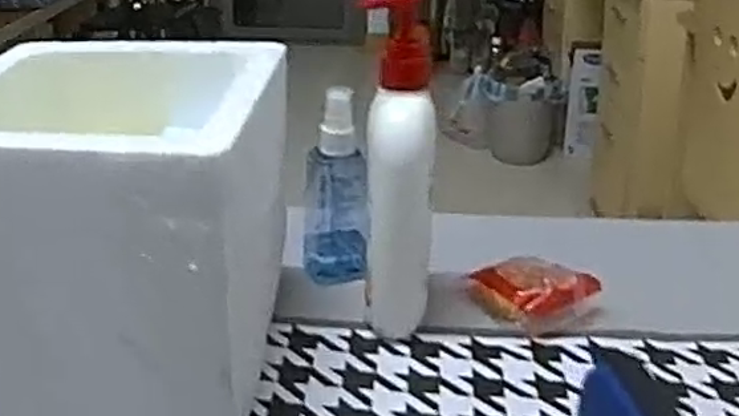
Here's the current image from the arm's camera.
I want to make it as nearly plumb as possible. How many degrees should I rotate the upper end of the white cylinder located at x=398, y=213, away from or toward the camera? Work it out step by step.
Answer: Ends: upper x=400, y=90; lower x=394, y=336
Axis, lower to upper (right, down, forward): x=0.01, y=-0.92, z=-0.39
Up: x=0.02, y=-0.90, z=-0.43
Result: turn it 3° toward the camera
